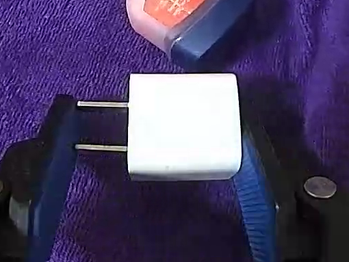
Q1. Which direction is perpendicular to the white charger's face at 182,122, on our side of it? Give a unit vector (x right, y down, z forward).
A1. [-0.02, -0.21, -0.98]

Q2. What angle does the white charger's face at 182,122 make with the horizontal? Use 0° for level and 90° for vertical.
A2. 2 degrees

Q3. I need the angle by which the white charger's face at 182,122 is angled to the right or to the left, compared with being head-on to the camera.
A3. 0 degrees

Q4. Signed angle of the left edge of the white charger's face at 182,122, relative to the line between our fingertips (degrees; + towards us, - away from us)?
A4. -4

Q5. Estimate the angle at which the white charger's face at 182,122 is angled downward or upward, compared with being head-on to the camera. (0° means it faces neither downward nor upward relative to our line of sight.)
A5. up by 13 degrees

